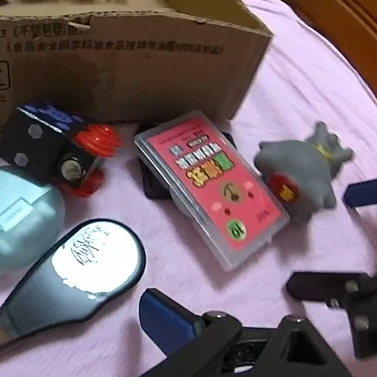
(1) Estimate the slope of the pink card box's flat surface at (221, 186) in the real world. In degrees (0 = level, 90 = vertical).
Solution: 2 degrees.
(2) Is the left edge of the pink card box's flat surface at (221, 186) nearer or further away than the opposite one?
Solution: Nearer.
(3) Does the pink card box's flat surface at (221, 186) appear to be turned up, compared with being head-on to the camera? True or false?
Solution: True.
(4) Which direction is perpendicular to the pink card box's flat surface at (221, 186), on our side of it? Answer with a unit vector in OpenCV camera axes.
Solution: x=0.36, y=-0.52, z=-0.77
